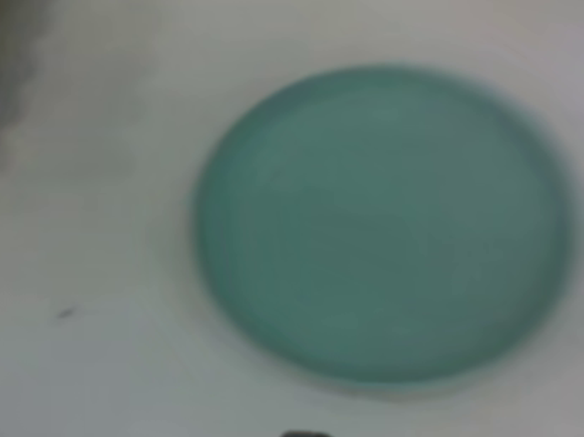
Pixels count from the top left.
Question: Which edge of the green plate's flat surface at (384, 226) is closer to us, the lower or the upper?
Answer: the lower edge

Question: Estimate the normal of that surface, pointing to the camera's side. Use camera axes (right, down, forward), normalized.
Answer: (-0.09, -0.50, -0.86)

